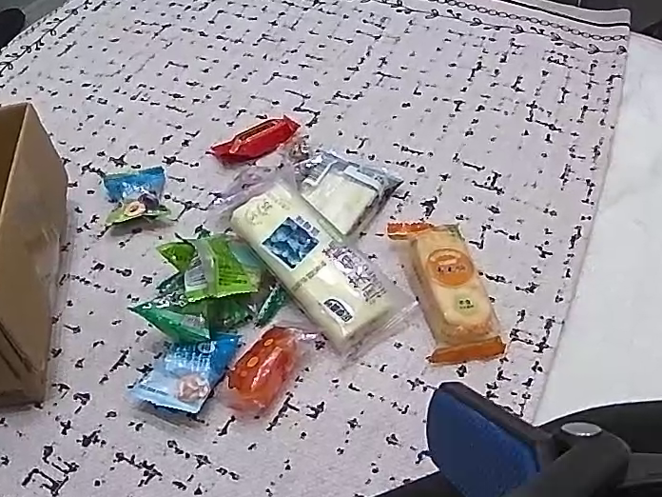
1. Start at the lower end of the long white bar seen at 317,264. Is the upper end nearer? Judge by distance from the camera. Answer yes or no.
no
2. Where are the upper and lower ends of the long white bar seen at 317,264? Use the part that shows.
252,193 and 382,335
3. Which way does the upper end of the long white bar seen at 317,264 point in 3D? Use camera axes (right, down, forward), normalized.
(-0.63, -0.67, 0.39)
